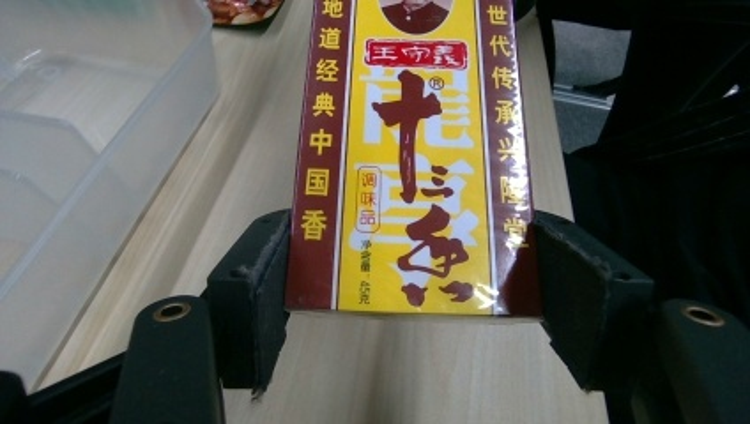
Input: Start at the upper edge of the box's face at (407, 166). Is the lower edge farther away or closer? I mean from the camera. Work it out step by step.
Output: Normal (right, down, forward): [-0.01, -0.30, -0.95]
Result: Closer
